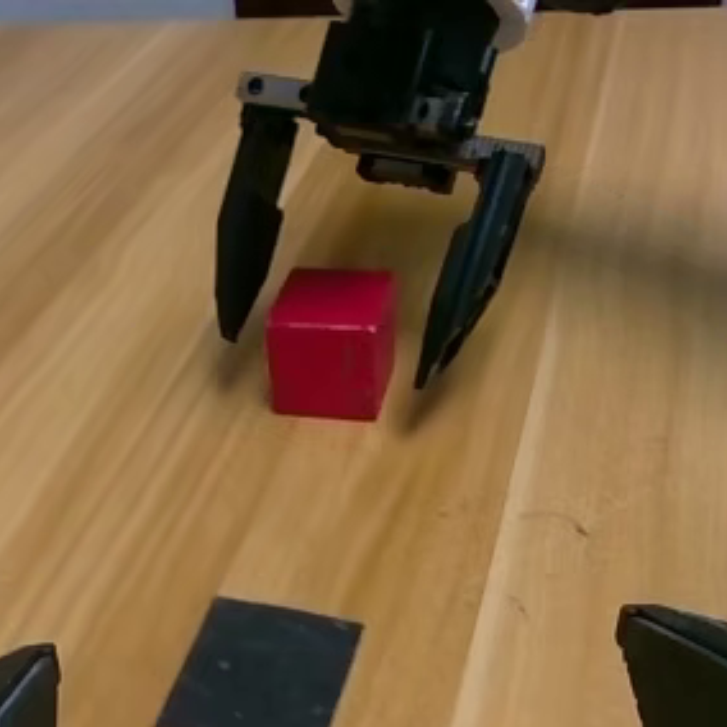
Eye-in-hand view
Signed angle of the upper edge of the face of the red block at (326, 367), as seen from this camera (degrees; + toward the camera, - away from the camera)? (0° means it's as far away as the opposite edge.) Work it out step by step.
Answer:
Normal (right, down, forward): [-0.19, 0.48, -0.85]
Result: 30
